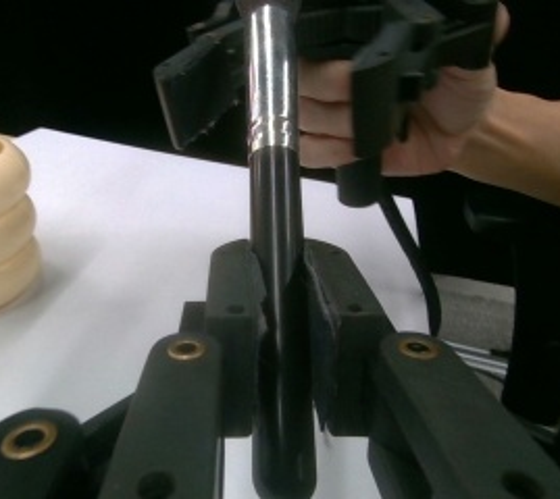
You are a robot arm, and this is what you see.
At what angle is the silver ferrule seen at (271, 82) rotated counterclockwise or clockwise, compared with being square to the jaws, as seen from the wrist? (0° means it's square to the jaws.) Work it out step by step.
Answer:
Ends: upper (271, 4); lower (271, 152)
Axis, lower to upper (right, down, forward): [-0.01, -0.95, 0.30]
Fingers: [-0.10, -0.30, 0.95]
Result: Clockwise by 2°.
